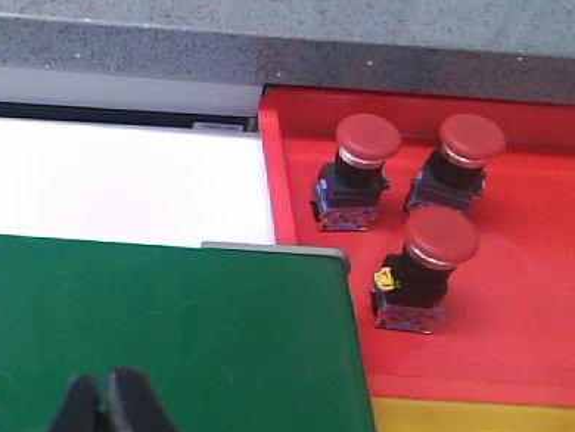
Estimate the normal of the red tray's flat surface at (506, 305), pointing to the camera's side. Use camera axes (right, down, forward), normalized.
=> [0.22, -0.66, -0.71]
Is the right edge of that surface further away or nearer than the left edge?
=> further away
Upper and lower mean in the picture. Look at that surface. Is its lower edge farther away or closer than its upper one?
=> closer
